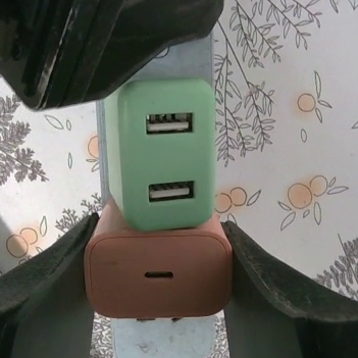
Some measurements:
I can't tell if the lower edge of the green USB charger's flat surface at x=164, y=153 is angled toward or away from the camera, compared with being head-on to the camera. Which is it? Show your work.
Normal (right, down, forward): x=0.17, y=0.22, z=-0.96
Result: away
